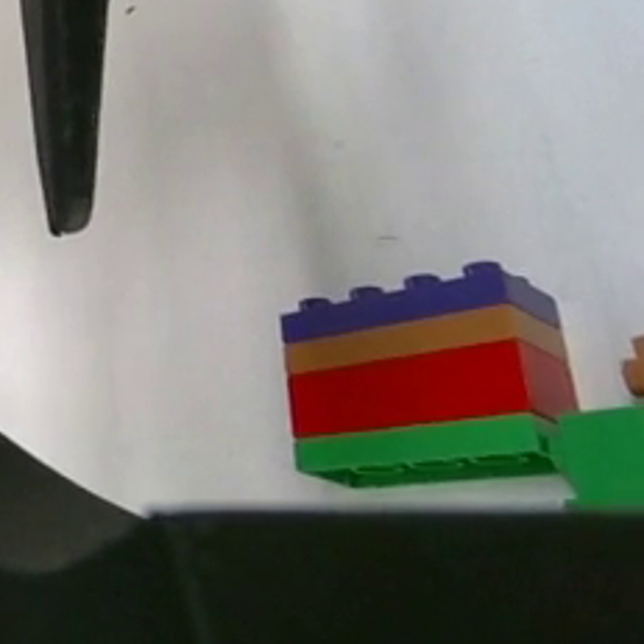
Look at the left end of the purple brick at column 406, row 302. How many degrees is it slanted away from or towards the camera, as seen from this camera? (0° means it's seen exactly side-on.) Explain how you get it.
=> Ends: left column 280, row 327; right column 546, row 274
Axis, right to left (right, down, forward): [-0.88, 0.22, 0.43]
Result: 22 degrees away.
